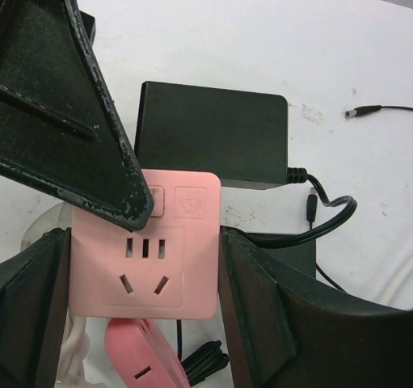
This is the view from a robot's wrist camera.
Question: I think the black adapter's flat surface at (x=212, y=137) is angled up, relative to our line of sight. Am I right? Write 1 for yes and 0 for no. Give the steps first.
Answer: Normal (right, down, forward): [0.22, -0.13, -0.97]
Result: 1

